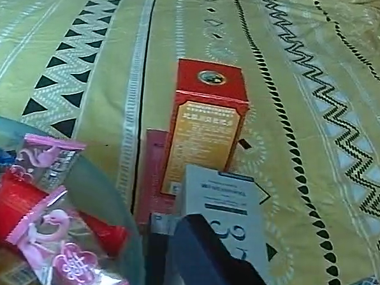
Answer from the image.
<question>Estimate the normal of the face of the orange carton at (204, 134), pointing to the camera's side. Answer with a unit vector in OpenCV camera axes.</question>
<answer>(-0.01, 0.58, -0.81)</answer>
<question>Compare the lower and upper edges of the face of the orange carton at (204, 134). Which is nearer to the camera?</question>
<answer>Upper</answer>
